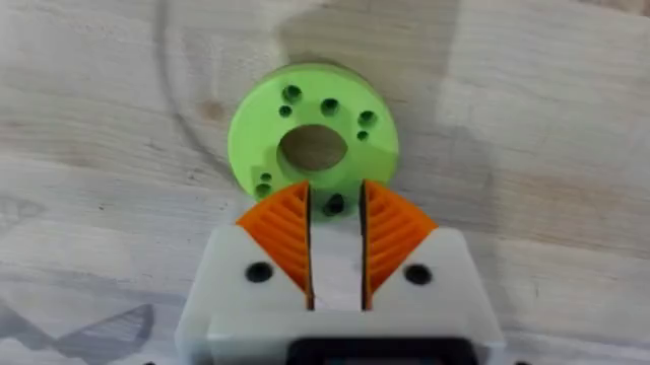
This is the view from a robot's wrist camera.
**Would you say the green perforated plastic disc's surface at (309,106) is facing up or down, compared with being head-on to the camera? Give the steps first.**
Normal (right, down, forward): (-0.02, 0.51, -0.86)
Result: Down.

